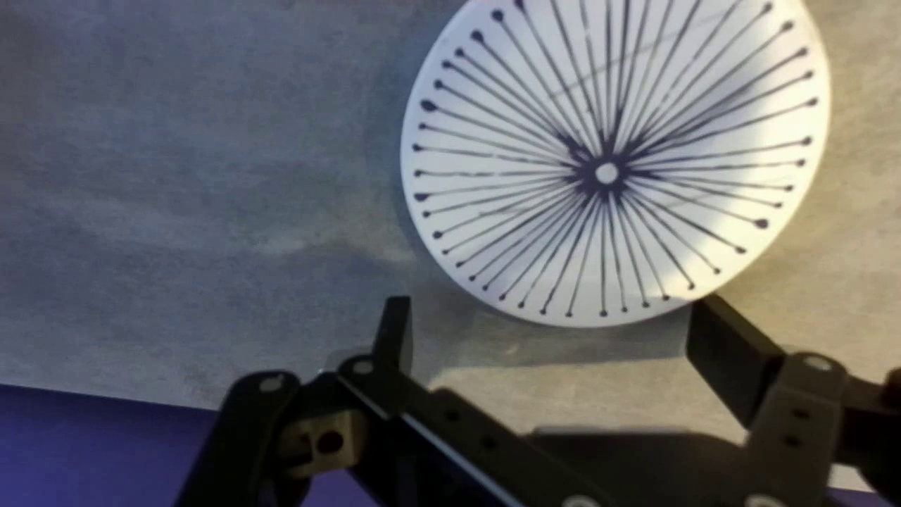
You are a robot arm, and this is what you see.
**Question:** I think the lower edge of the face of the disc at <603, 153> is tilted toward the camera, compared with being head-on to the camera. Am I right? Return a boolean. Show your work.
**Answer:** Normal (right, down, forward): x=-0.06, y=0.53, z=-0.84
Result: false

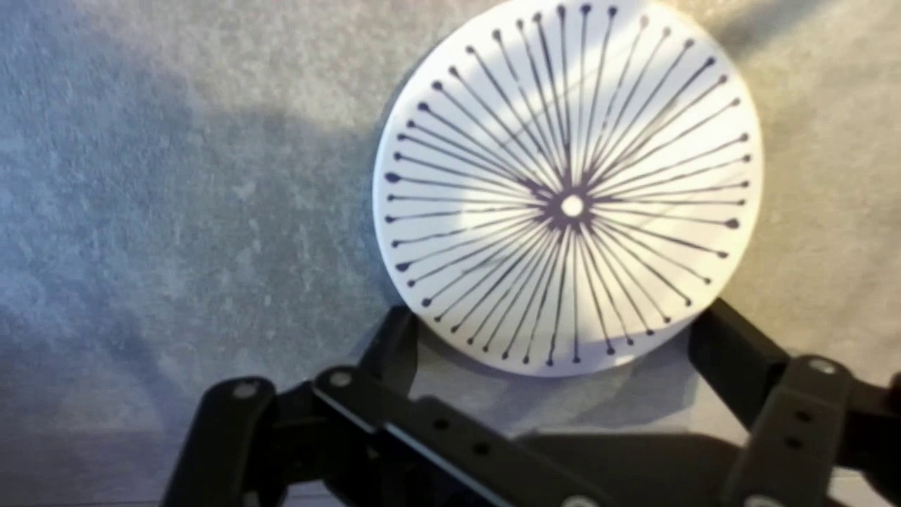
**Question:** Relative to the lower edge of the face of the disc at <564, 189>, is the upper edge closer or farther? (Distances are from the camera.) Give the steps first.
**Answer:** Normal (right, down, forward): x=0.02, y=0.29, z=-0.96
Result: closer

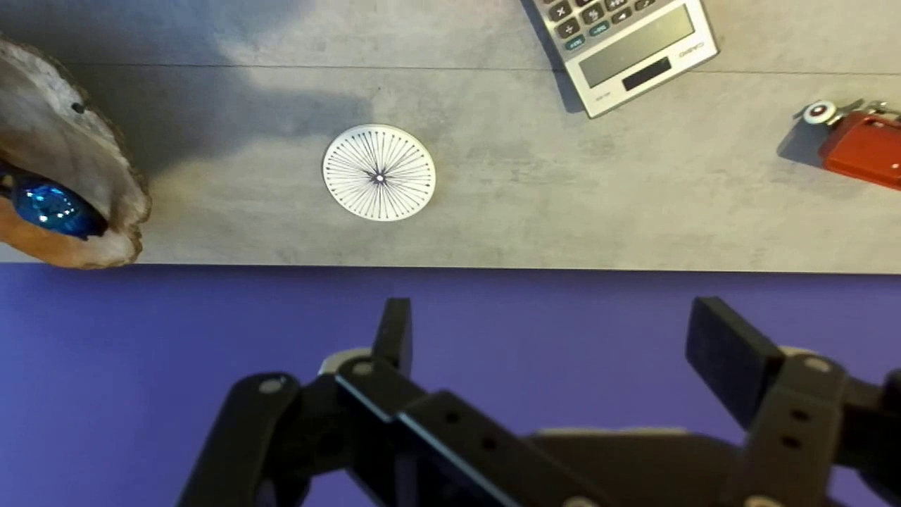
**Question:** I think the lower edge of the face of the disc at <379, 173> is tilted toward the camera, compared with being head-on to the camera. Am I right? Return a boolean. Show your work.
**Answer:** Normal (right, down, forward): x=-0.03, y=0.67, z=-0.74
Result: false

